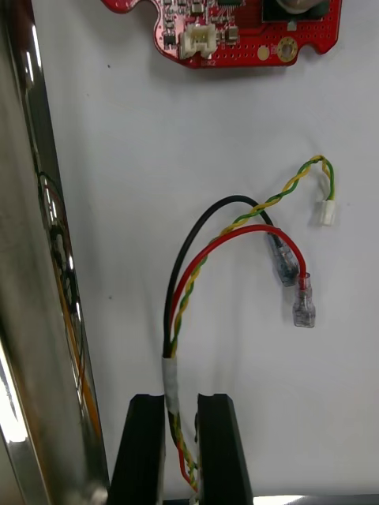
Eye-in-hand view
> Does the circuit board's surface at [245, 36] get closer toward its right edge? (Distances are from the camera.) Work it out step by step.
Normal (right, down, forward): (0.19, 0.38, -0.90)
Result: no
